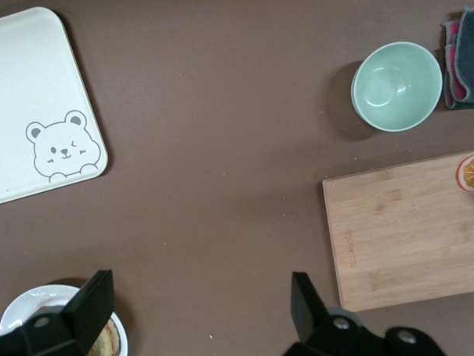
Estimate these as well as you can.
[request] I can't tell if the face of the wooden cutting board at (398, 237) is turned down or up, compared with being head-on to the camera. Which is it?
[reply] Down
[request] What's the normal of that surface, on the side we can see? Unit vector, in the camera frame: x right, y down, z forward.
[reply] (-0.01, 0.21, -0.98)
